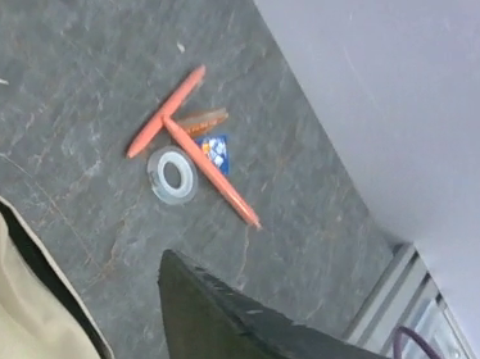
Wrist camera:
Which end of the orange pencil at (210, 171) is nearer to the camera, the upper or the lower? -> Upper
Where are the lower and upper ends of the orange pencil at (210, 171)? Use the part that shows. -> (259, 227) and (163, 116)
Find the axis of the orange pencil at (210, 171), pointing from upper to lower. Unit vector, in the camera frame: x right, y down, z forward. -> [0.54, 0.67, 0.51]
